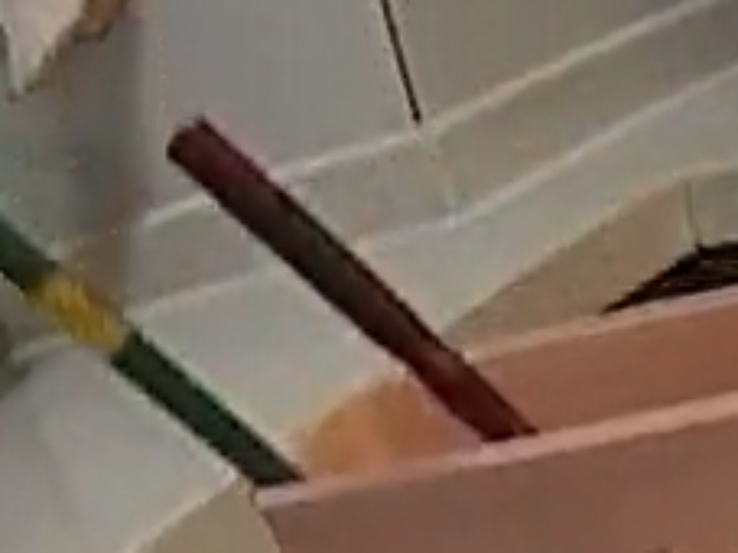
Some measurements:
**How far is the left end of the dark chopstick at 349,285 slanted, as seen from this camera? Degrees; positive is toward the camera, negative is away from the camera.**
2

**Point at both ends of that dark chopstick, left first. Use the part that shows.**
177,131 and 523,442

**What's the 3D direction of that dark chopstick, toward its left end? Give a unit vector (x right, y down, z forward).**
[-0.73, -0.68, -0.04]

